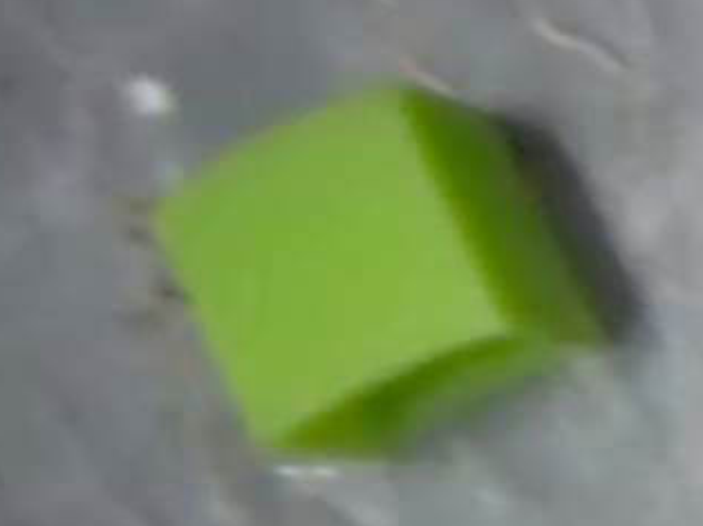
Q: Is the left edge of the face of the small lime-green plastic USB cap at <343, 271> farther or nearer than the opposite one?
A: Farther
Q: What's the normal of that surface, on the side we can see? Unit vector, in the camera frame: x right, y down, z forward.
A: x=-0.72, y=-0.08, z=-0.69
